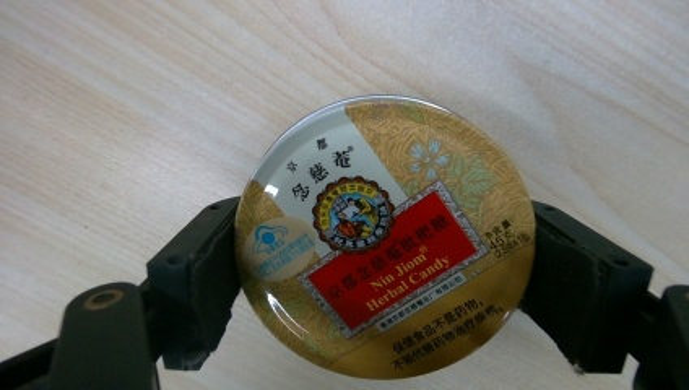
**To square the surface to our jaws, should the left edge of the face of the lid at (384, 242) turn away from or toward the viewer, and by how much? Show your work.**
Normal (right, down, forward): (-0.02, 0.19, -0.98)
Line between the fingertips: (1.00, 0.01, 0.01)
Result: Turn it 2° toward the viewer

